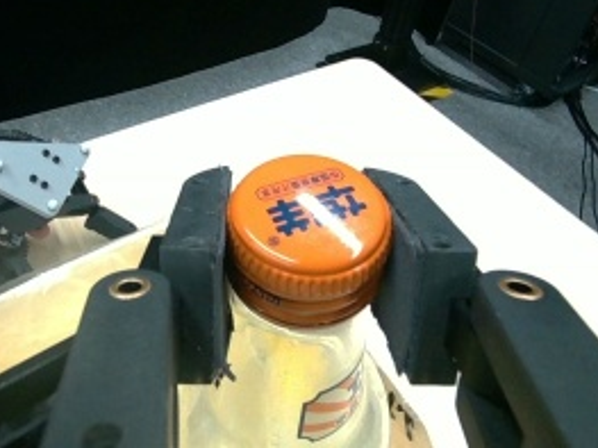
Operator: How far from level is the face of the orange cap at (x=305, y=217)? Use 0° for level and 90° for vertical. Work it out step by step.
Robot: Normal (right, down, forward): [0.07, -0.69, -0.72]
Up: [0.13, -0.63, -0.77]
Result: 6°
